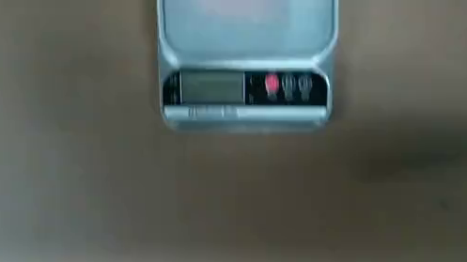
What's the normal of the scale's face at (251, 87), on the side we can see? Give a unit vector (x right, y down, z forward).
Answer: (0.10, -0.11, -0.99)
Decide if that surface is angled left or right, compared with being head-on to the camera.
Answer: Right.
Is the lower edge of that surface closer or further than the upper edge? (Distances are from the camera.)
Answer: Closer.
